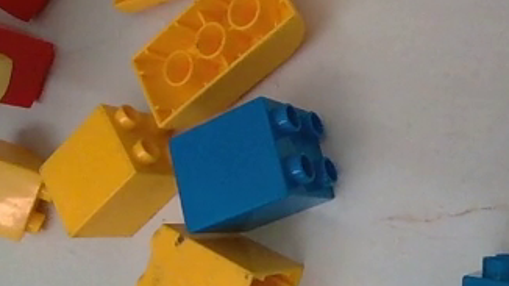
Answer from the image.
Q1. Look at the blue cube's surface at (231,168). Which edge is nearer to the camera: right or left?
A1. The right edge.

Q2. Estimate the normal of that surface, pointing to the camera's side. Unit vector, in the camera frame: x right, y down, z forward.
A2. x=-0.53, y=-0.11, z=-0.84

